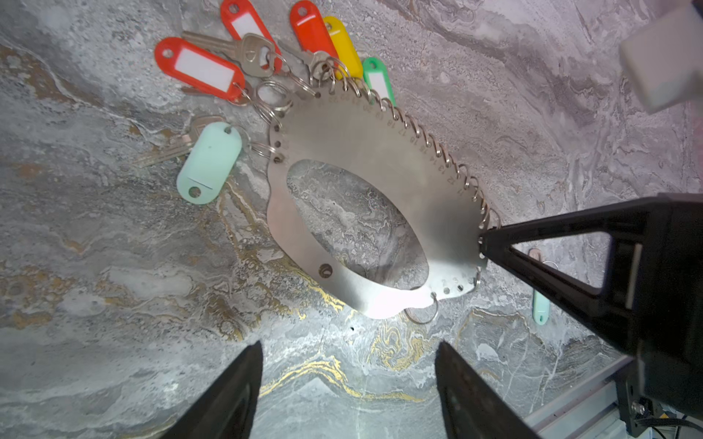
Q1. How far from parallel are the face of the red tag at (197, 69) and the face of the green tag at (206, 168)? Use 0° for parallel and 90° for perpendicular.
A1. 3°.

